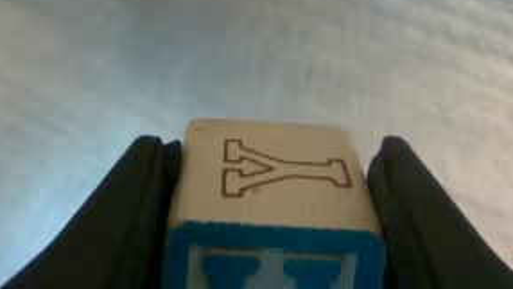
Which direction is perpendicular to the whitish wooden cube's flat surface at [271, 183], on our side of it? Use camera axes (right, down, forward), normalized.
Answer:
x=0.05, y=-0.87, z=-0.50
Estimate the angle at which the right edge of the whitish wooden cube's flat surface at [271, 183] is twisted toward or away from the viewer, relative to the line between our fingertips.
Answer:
2° away from the viewer.
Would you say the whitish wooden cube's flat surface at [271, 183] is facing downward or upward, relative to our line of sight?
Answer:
Upward.
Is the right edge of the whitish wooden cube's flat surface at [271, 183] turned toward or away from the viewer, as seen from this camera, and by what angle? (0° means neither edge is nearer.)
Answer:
6° away from the viewer.
